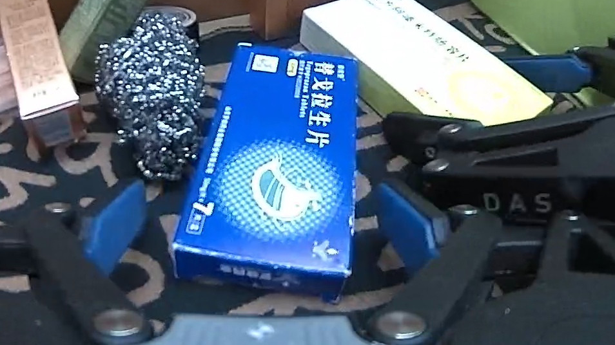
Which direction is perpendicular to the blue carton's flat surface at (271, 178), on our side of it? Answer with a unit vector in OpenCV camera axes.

(0.11, -0.54, -0.83)

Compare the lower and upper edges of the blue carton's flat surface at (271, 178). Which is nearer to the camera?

Lower.

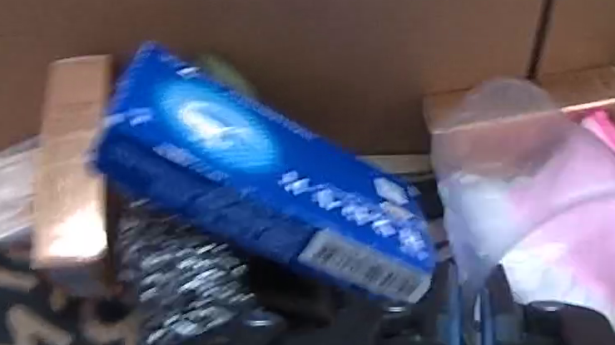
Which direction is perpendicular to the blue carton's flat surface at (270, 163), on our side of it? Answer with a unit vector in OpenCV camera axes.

(0.53, -0.72, -0.45)

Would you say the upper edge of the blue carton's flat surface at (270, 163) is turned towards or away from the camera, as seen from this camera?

Away.

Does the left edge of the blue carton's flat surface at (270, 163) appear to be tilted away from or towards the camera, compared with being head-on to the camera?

Towards.

